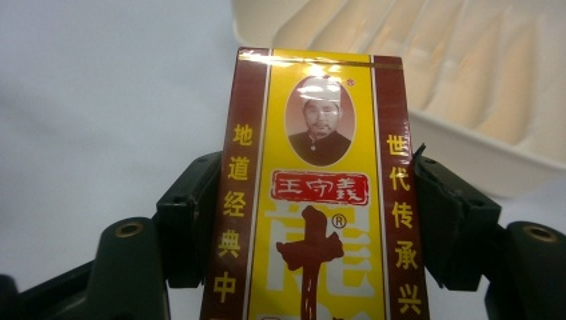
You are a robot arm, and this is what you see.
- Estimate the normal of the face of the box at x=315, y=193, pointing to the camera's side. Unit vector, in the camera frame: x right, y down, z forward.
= (0.01, -0.34, -0.94)
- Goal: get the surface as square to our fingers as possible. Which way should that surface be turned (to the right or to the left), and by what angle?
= 0°
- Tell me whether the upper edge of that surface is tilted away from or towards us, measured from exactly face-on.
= Away
